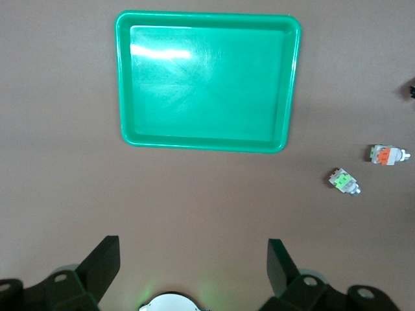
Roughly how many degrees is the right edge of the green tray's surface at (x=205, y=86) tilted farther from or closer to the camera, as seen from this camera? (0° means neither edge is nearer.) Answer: closer to the camera by 4°
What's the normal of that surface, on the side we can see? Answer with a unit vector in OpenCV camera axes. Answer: [-0.06, 0.30, -0.95]
